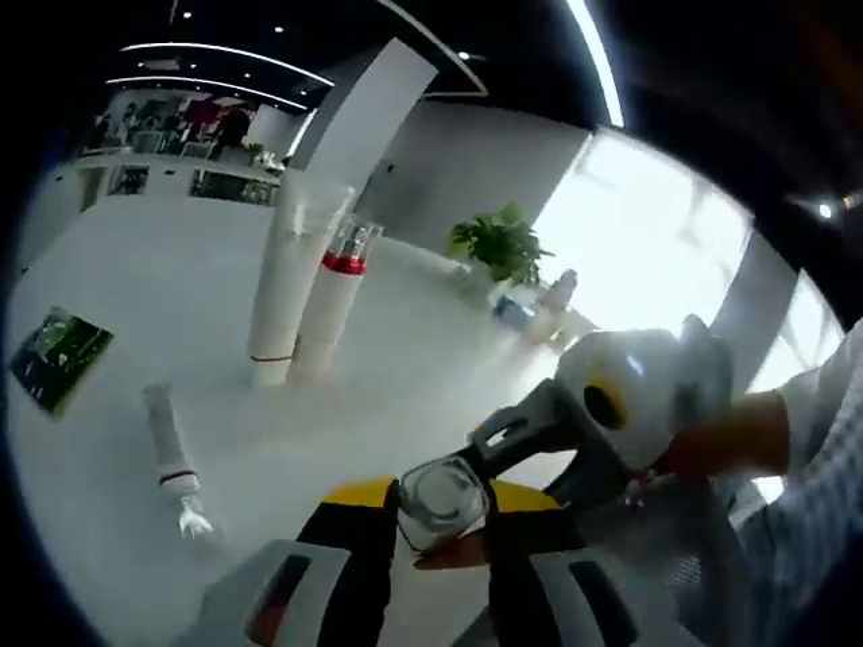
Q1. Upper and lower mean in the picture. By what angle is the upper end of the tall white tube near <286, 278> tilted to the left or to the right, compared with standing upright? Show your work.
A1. Ends: upper <322, 177>; lower <265, 384>
Axis, lower to upper (right, down, forward): (0.43, -0.84, -0.32)
Up: (0.44, -0.83, -0.34)
Result: 0 degrees

